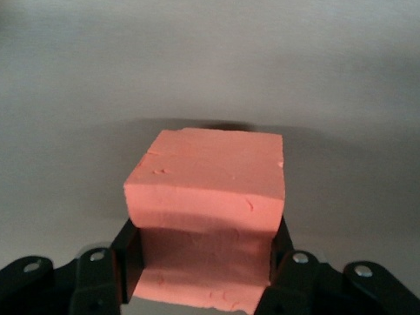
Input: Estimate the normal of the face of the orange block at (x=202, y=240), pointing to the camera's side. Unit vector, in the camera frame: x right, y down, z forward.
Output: [-0.15, 0.46, -0.88]
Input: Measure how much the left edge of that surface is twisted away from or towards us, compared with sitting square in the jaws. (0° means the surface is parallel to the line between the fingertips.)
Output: 6 degrees away
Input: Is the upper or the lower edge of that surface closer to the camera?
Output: upper
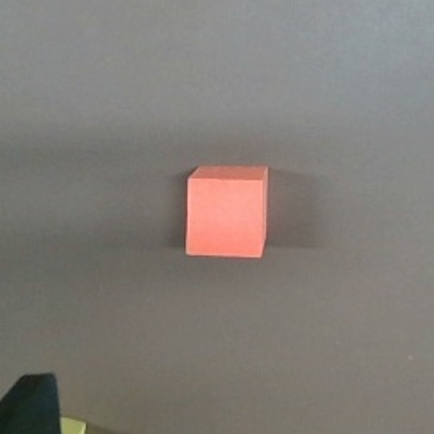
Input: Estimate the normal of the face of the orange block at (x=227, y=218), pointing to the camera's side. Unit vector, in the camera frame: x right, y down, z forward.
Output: [-0.15, 0.24, -0.96]
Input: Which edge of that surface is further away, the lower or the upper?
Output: lower
